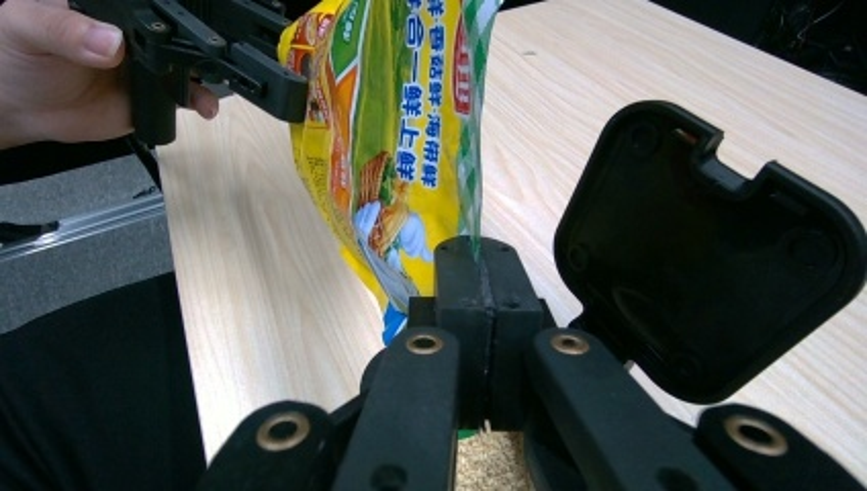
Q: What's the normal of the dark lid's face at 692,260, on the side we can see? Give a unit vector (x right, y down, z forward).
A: (-0.86, 0.23, -0.45)
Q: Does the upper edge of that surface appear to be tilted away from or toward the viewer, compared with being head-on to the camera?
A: toward
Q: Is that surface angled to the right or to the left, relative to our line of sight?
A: left
